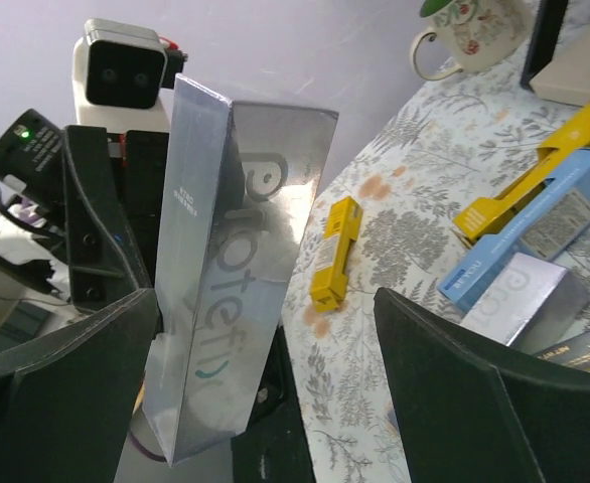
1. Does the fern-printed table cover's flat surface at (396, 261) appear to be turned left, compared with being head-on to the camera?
yes
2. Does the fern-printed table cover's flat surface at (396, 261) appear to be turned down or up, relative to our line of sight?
up
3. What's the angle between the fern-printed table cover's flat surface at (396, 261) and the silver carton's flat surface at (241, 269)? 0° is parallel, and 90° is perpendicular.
72°
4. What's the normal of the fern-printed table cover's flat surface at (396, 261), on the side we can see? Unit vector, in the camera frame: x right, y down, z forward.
(-0.72, -0.55, -0.42)
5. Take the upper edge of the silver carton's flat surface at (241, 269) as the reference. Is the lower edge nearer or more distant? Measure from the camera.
more distant
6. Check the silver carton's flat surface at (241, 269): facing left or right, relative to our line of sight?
right
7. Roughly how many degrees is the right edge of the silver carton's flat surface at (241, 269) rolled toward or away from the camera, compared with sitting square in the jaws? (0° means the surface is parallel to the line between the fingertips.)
25° away from the camera
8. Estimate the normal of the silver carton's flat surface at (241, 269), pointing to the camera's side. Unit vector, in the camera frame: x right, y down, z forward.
(0.47, 0.51, -0.72)
